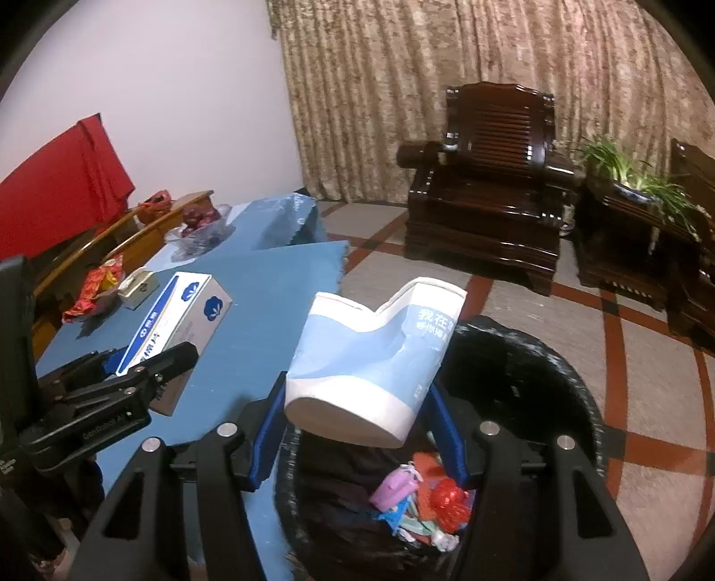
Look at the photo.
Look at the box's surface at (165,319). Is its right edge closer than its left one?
yes
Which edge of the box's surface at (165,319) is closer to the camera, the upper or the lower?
lower
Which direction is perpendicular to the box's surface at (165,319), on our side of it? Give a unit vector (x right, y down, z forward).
(-0.23, -0.61, -0.76)
